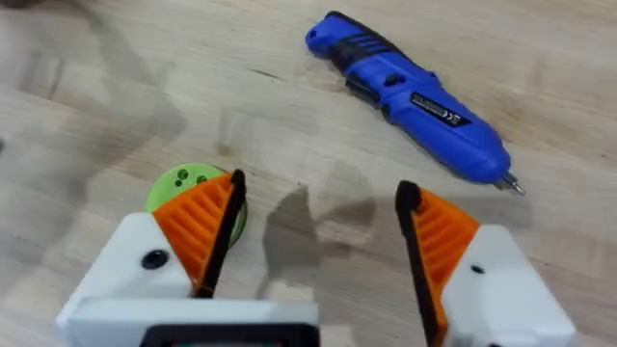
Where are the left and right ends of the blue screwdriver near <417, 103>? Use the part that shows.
<318, 18> and <522, 195>
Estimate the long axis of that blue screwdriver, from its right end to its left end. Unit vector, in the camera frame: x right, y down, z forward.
x=-0.69, y=-0.70, z=0.21
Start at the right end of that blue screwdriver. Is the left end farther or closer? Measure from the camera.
farther
